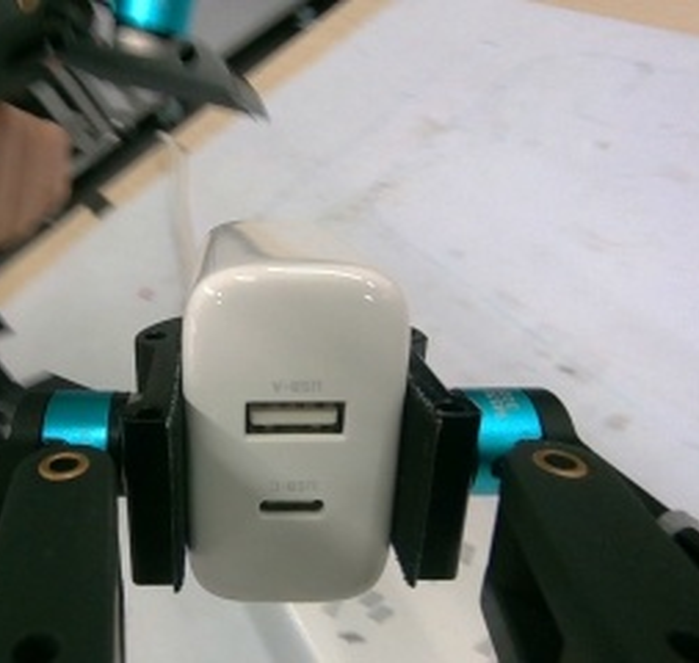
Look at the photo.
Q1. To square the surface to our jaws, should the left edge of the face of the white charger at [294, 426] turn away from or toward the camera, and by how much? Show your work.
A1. Normal (right, down, forward): (0.20, 0.24, -0.95)
Line between the fingertips: (0.97, 0.01, 0.23)
Result: turn it 1 deg toward the camera

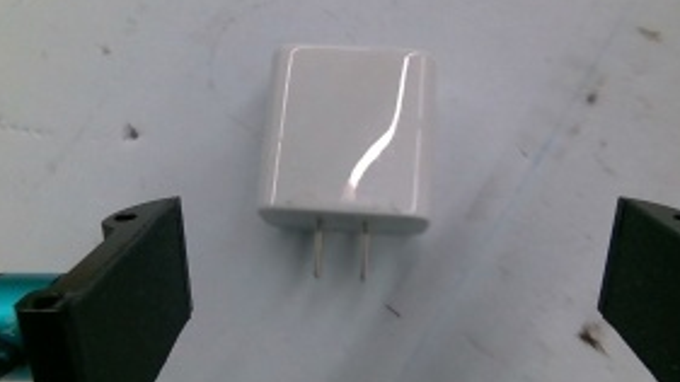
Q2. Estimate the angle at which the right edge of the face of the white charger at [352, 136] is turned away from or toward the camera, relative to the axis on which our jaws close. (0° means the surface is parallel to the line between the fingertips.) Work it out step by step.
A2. Normal (right, down, forward): (-0.04, -0.26, -0.96)
Line between the fingertips: (1.00, 0.00, -0.02)
Result: 2 deg toward the camera

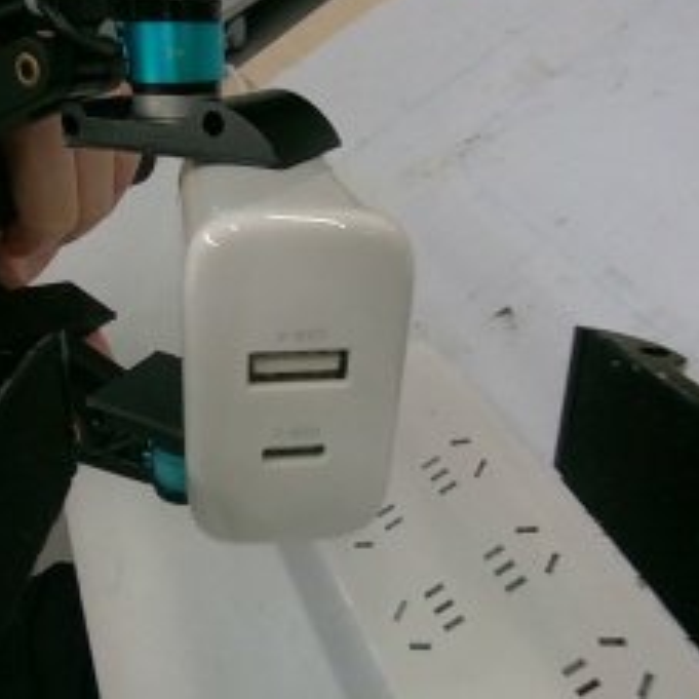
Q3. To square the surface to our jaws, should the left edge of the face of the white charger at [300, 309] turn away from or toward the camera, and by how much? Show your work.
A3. Normal (right, down, forward): (0.25, 0.40, -0.88)
Line between the fingertips: (0.99, 0.00, 0.16)
Result: turn it 6 deg away from the camera

